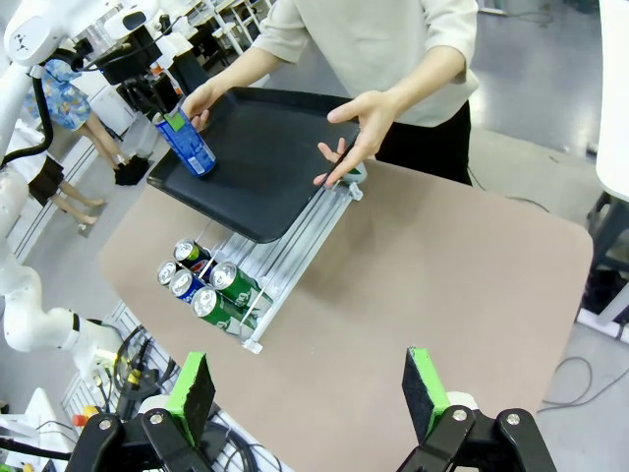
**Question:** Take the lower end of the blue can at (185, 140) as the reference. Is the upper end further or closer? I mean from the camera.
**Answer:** closer

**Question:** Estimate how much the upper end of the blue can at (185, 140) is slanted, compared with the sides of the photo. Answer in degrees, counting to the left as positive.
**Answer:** 35

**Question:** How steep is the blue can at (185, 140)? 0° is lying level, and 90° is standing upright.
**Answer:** 82 degrees

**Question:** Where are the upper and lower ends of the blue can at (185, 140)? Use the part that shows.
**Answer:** (163, 108) and (208, 172)

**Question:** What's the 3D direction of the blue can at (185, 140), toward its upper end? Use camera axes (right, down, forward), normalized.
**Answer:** x=-0.24, y=-0.50, z=-0.83

